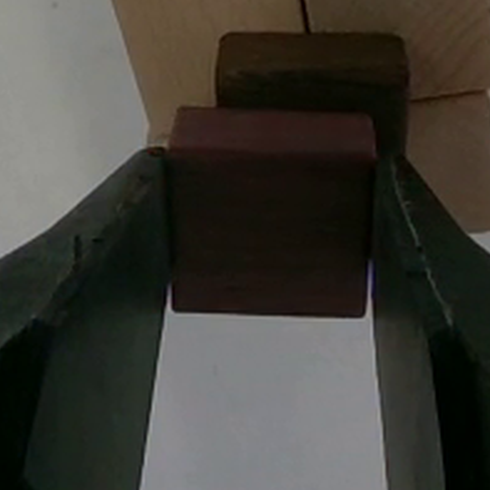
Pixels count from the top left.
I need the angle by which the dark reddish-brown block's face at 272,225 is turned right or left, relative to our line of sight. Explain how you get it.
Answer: Normal (right, down, forward): x=-0.02, y=0.62, z=-0.78
Result: 0 deg
